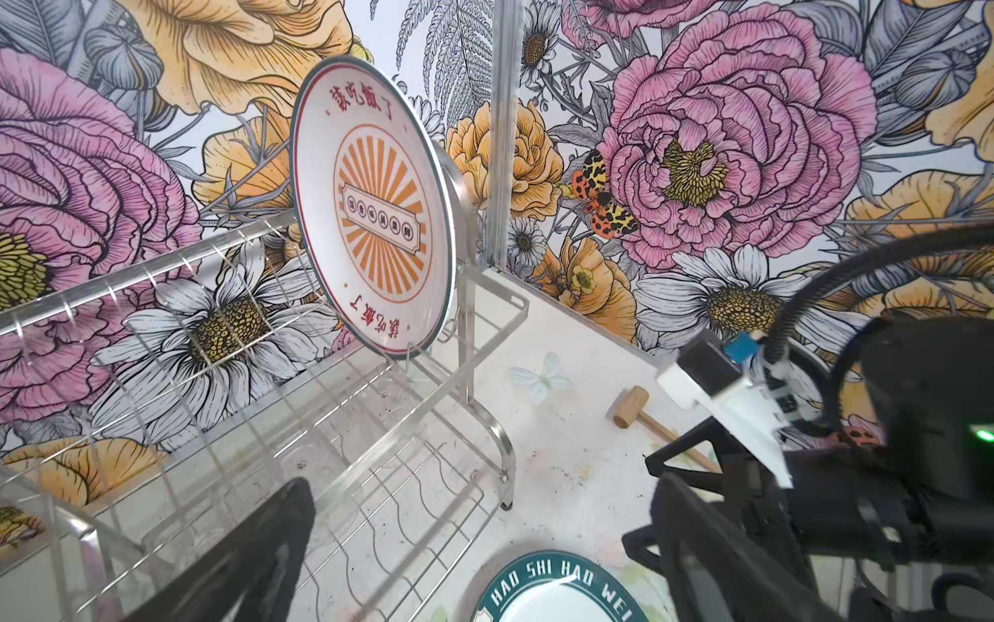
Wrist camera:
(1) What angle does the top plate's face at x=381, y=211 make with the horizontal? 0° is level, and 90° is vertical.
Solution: 80 deg
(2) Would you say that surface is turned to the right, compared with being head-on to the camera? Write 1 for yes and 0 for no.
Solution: 0
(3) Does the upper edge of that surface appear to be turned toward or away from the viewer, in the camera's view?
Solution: toward the viewer
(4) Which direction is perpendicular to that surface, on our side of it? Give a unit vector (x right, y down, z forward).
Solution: x=-0.61, y=0.35, z=-0.71
